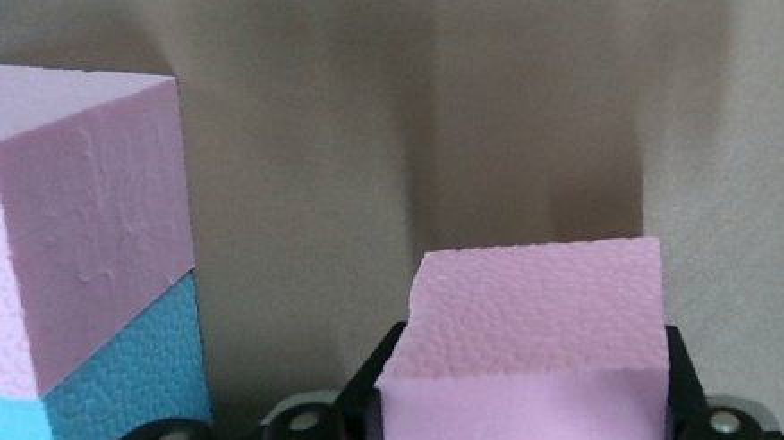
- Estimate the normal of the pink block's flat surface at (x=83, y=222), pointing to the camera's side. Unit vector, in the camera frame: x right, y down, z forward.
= x=0.95, y=0.10, z=-0.28
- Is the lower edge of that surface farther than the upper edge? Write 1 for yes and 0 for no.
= 1
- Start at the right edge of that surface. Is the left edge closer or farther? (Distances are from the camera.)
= closer
